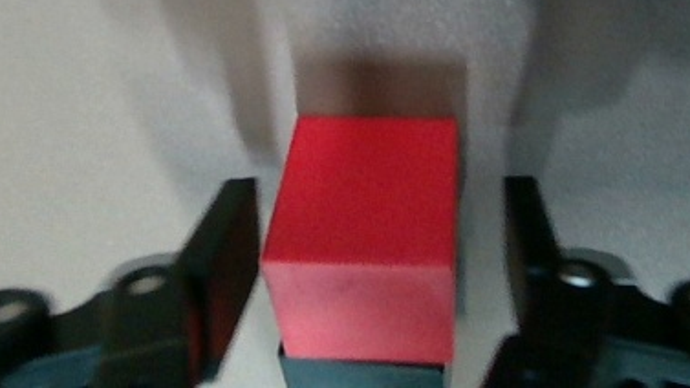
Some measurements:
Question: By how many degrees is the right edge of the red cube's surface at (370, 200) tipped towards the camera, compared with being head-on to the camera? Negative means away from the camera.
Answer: 3

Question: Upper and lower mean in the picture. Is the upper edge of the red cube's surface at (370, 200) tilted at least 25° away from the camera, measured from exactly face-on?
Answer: Yes.

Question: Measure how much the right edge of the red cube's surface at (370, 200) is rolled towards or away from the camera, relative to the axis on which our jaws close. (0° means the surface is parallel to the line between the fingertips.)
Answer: 1° away from the camera.

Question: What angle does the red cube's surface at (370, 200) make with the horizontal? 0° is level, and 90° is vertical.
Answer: 89°.

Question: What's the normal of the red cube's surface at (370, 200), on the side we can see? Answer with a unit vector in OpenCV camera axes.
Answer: x=-0.07, y=-0.61, z=-0.79

